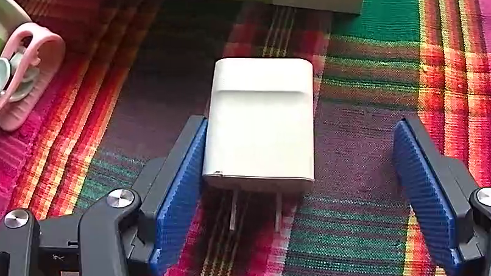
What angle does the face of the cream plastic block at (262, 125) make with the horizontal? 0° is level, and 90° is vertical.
3°

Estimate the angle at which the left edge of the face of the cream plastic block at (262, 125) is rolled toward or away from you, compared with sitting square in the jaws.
0°

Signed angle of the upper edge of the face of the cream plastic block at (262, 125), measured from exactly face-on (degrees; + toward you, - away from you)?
-20

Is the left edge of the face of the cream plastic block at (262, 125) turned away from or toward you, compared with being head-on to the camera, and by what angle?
5° away

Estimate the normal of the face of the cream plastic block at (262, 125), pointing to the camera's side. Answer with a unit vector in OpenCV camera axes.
[-0.12, -0.32, -0.94]

